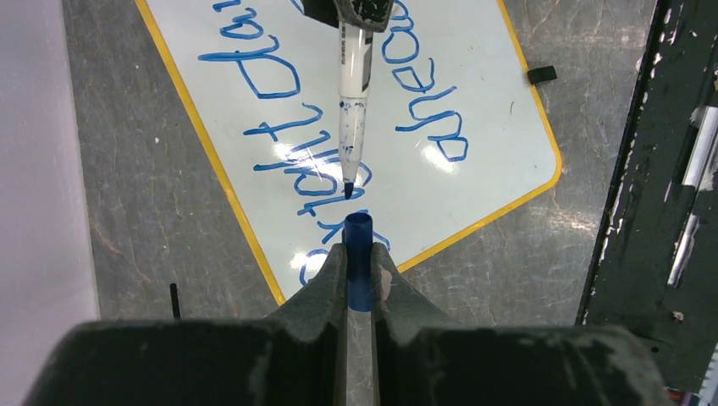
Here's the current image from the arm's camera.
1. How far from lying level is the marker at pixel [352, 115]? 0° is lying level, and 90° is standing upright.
13 deg
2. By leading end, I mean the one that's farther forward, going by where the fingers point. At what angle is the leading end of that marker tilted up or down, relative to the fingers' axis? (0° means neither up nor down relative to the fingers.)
68 deg up
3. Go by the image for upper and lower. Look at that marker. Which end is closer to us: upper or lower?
Upper
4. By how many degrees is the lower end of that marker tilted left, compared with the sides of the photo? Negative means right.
3
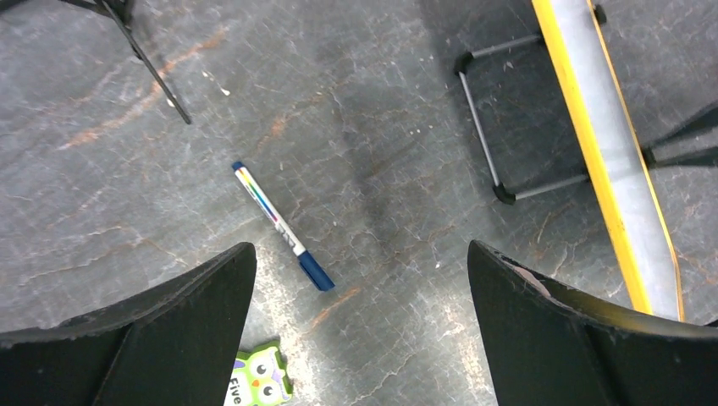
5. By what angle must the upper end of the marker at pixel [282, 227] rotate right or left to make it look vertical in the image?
Turn it 37 deg right
